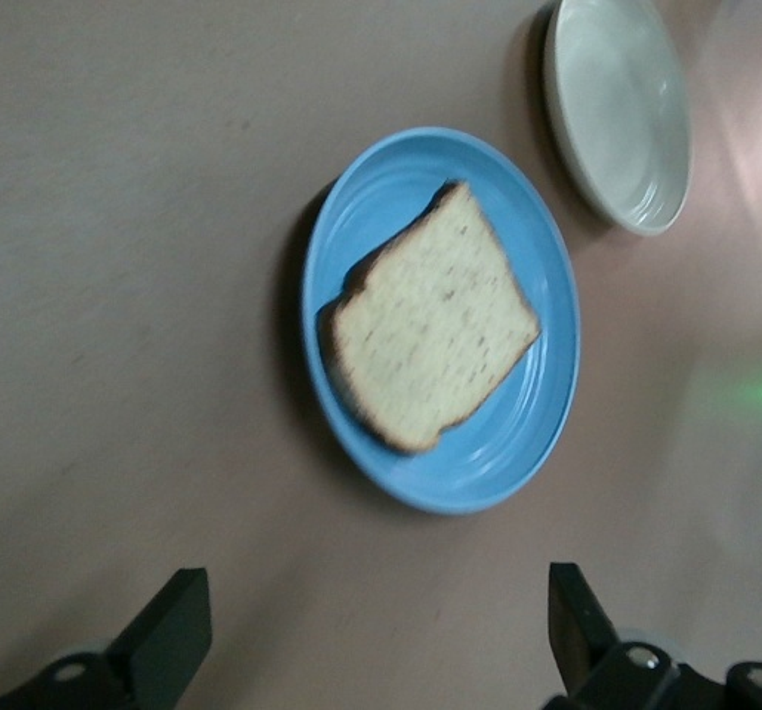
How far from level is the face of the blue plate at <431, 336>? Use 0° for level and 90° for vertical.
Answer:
4°
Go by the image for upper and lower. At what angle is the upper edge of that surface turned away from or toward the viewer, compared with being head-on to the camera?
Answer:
Away from the viewer by 4°
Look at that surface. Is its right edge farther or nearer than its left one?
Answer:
Farther
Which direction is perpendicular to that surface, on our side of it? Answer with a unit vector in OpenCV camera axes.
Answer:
(0.58, -0.03, -0.82)
